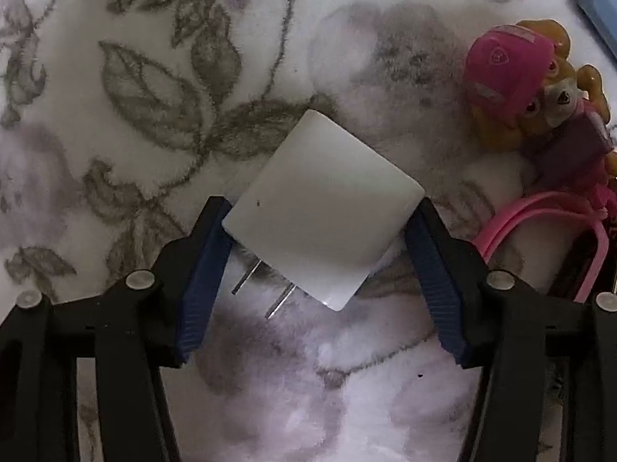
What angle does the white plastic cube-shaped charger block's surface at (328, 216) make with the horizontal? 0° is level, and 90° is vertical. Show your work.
Normal (right, down, forward): [0.05, 0.23, -0.97]
Up: [0.01, 0.04, -1.00]
Result: 11°

